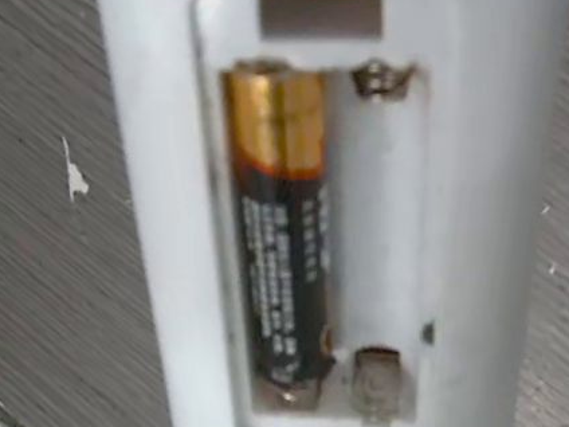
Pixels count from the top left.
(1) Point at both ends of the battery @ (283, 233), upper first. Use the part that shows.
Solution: (273, 61) and (292, 402)
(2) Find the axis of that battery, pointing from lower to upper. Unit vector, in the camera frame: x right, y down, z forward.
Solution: [-0.05, -0.84, -0.54]
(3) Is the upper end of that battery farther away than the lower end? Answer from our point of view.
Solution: no
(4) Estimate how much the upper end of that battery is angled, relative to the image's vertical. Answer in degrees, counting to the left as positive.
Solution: 3
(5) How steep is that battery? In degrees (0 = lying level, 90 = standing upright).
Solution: 21 degrees
